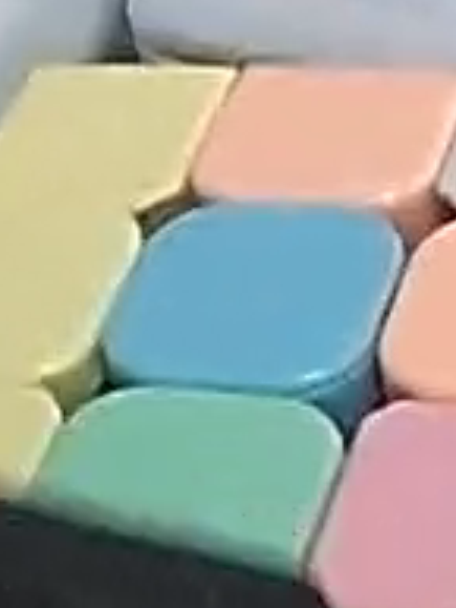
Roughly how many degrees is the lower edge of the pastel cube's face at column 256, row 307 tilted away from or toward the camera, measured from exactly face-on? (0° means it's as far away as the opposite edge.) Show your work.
Normal (right, down, forward): (-0.18, -0.73, -0.66)
Result: 48° toward the camera
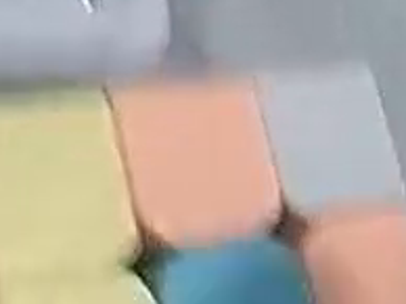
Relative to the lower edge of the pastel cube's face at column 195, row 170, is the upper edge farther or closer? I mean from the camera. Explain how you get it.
Normal (right, down, forward): (0.47, -0.25, -0.85)
Result: farther
